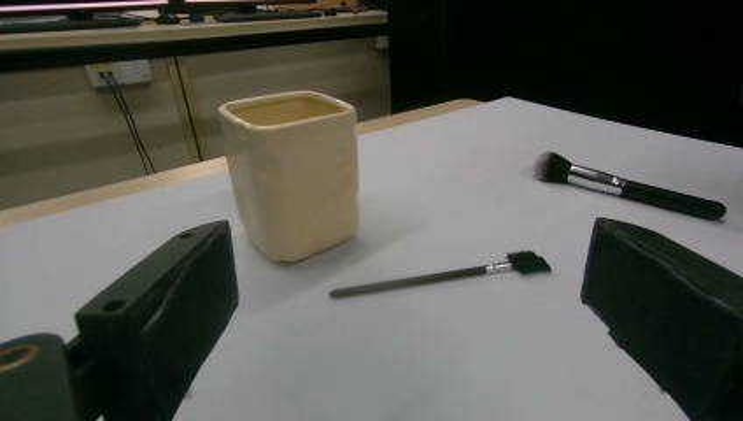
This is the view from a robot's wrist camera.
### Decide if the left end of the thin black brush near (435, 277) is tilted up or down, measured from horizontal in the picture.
down

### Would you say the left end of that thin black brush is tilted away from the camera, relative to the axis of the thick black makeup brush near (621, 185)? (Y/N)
N

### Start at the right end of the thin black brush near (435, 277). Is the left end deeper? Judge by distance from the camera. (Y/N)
N

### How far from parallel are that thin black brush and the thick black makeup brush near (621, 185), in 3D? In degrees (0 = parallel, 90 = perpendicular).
50°

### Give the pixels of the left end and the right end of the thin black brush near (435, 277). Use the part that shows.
(330, 295) and (548, 258)

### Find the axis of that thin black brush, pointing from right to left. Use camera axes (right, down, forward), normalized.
x=-0.98, y=0.13, z=-0.16

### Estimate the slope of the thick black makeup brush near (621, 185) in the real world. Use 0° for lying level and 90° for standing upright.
4°

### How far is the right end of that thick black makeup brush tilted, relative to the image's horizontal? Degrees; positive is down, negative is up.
16

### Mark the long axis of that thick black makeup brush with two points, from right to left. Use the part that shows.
(725, 215) and (538, 161)

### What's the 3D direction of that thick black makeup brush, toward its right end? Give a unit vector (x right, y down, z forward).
x=0.79, y=0.35, z=-0.49

